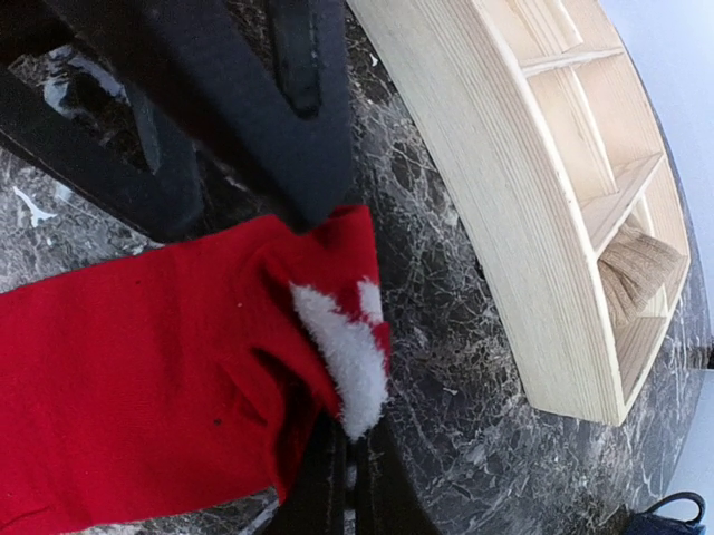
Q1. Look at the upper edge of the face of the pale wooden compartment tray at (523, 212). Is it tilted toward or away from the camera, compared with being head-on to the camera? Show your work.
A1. Normal (right, down, forward): (-0.75, 0.48, -0.46)
Result: toward

